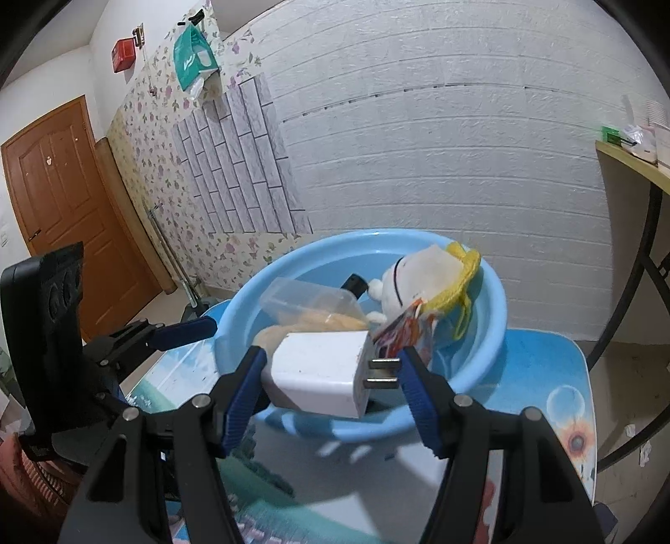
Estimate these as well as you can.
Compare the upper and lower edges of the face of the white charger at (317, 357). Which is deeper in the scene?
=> upper
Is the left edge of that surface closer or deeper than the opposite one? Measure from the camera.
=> deeper
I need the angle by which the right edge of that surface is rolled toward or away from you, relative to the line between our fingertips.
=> toward by 12 degrees
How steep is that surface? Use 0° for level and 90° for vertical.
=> 4 degrees
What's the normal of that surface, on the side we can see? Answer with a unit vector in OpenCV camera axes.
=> x=-0.20, y=-0.80, z=-0.56
